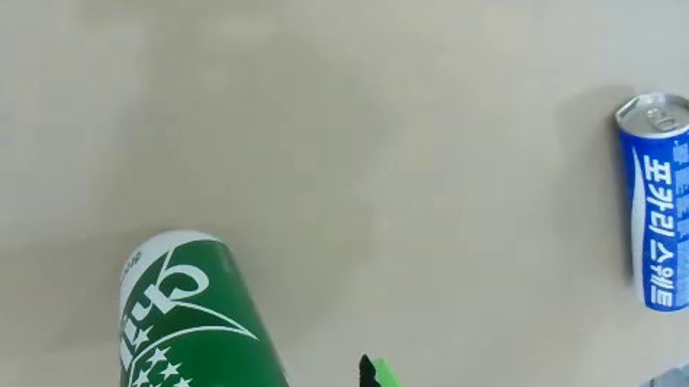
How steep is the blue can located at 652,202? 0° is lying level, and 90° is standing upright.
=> 5°
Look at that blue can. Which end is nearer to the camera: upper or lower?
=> upper
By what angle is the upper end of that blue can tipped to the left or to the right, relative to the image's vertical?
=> 4° left
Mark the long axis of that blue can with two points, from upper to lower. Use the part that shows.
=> 639,94 and 655,312
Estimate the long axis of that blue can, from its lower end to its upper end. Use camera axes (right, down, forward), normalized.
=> [-0.34, -0.88, -0.34]
